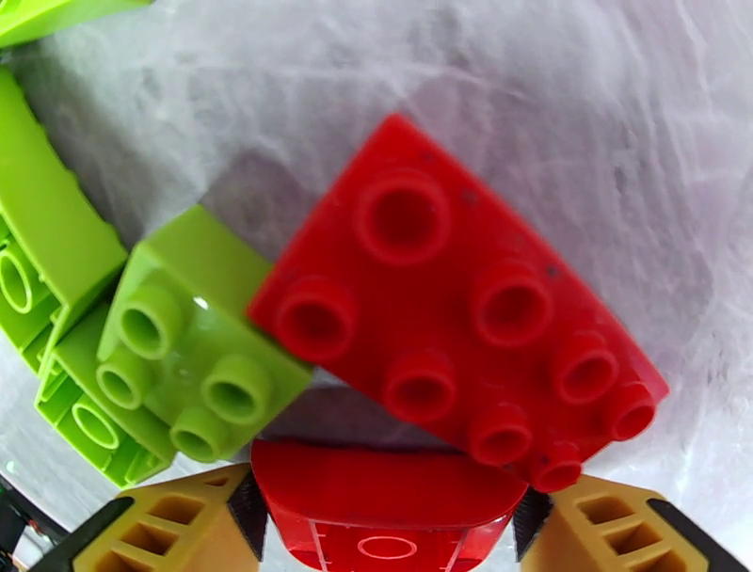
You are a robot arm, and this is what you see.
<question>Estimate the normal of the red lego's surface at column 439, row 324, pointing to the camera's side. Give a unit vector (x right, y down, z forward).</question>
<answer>(-0.05, 0.42, -0.91)</answer>
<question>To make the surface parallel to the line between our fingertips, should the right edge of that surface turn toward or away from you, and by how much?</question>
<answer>turn it 1° away from me</answer>
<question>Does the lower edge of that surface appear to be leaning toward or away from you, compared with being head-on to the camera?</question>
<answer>away from me</answer>
